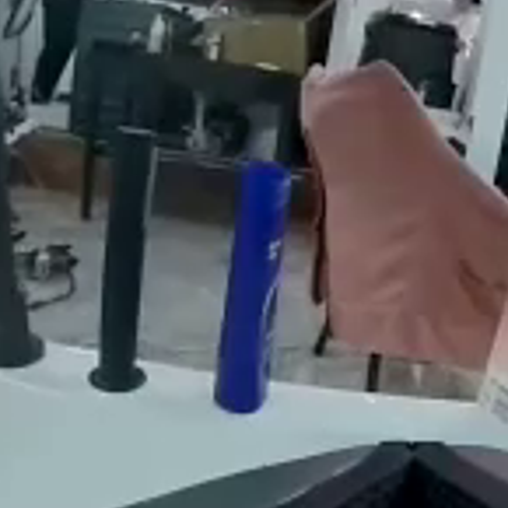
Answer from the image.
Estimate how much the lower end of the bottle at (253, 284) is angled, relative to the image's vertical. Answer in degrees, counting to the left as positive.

7

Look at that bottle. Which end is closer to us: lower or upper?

the upper end

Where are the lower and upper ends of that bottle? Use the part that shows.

(239, 412) and (270, 162)

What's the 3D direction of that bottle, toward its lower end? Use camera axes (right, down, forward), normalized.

[-0.12, 0.95, 0.29]

